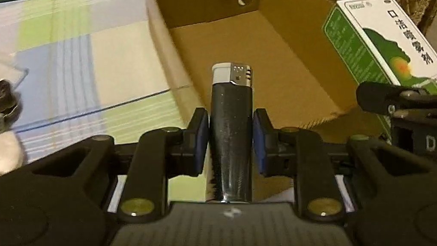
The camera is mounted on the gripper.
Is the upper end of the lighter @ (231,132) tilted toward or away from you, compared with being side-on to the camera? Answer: Away from me.
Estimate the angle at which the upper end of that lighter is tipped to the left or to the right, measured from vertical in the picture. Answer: To the right by 1°.
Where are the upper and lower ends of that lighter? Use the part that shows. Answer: (232,62) and (230,202)
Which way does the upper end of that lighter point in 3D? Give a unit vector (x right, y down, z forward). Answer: (0.03, -0.88, 0.47)
